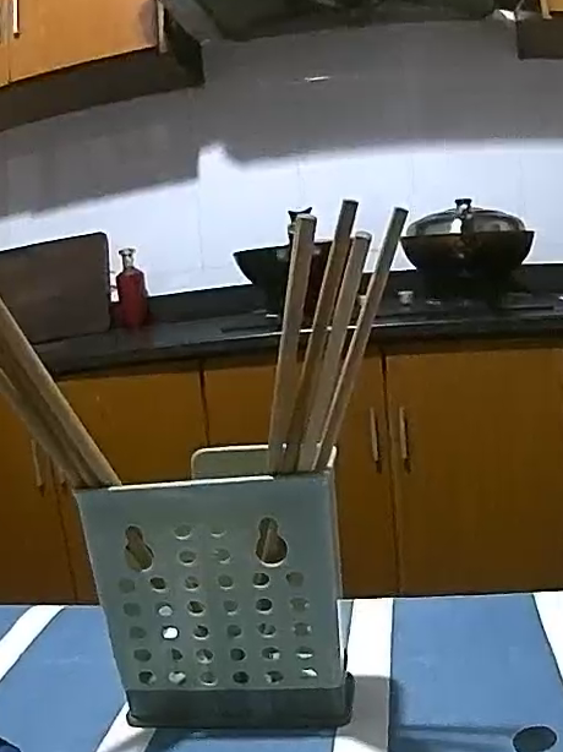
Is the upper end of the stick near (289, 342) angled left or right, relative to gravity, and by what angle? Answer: right by 11°
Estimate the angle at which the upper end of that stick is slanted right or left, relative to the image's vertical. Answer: right by 7°
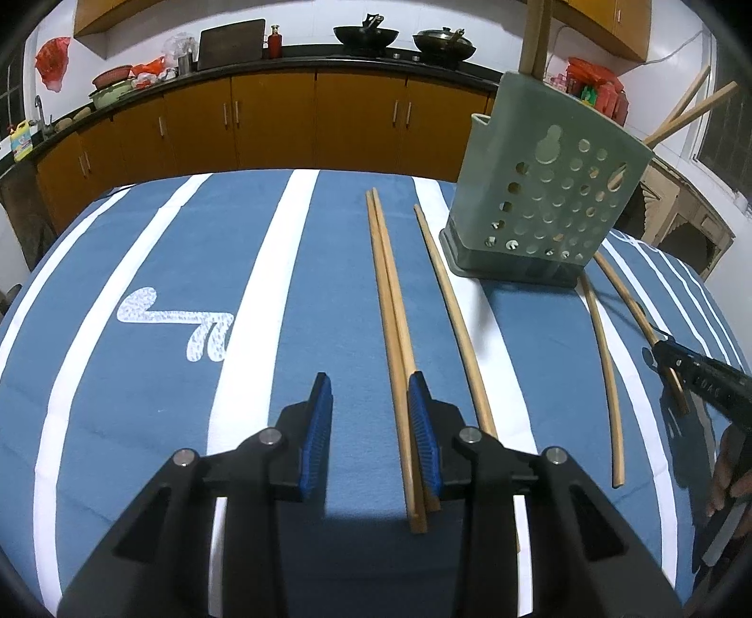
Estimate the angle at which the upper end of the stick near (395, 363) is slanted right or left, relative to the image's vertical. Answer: left by 8°
